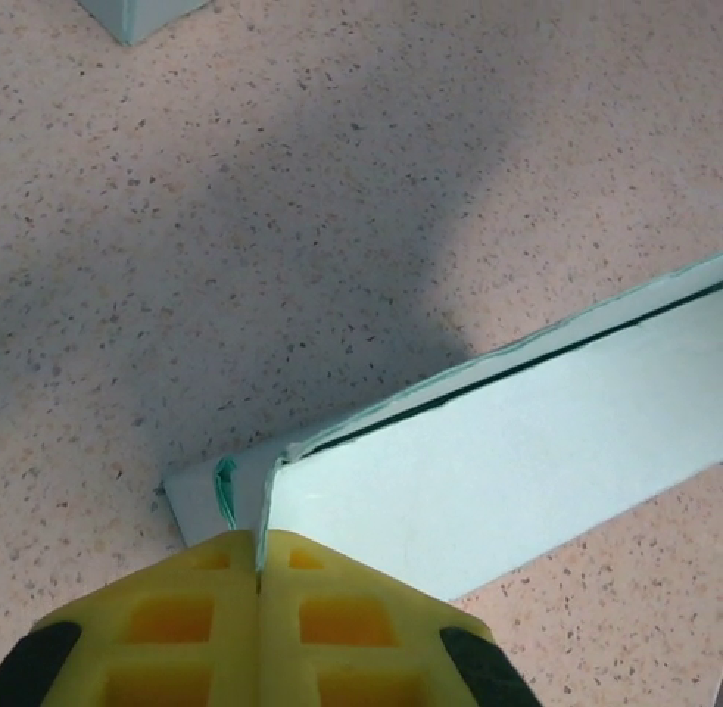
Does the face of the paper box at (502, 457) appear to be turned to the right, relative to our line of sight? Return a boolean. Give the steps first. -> Normal (right, down, forward): [0.46, 0.01, -0.89]
Result: true
